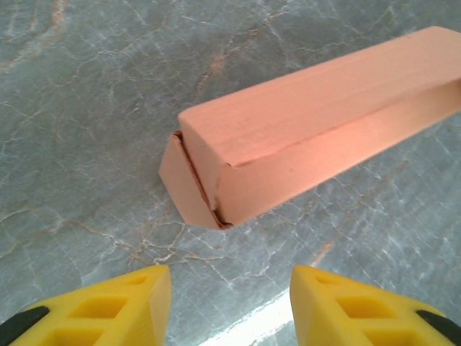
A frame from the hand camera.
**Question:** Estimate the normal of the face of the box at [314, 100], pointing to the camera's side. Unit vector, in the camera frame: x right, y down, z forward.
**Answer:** x=0.04, y=-0.66, z=-0.75

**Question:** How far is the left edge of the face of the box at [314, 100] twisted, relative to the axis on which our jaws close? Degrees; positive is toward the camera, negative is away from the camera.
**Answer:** 4

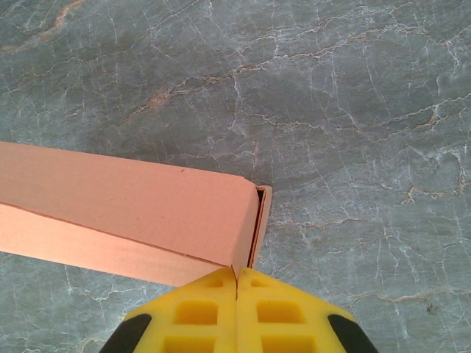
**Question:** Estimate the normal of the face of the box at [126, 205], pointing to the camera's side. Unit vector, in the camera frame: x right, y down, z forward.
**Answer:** x=0.02, y=-0.75, z=-0.66

